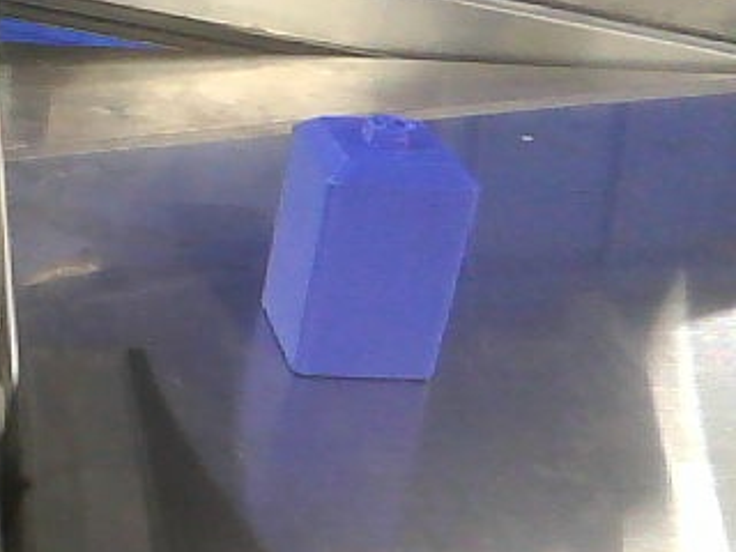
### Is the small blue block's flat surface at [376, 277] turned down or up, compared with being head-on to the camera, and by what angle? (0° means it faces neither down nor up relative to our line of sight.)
31° down

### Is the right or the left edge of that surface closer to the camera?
the left edge

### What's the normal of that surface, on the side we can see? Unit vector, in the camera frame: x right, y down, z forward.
(0.25, 0.50, -0.83)

